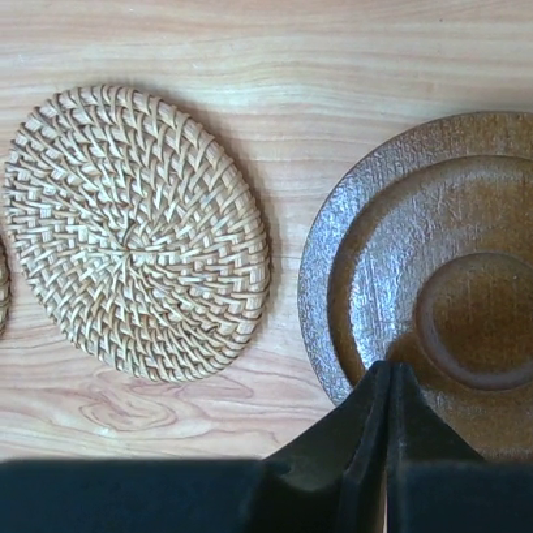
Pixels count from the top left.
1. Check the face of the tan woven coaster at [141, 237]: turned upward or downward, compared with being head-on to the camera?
Downward.
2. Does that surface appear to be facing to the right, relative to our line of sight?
Nope.
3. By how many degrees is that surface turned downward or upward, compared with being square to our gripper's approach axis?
Upward by 30°.
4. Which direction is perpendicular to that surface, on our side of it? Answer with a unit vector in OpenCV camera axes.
(-0.51, 0.26, -0.82)
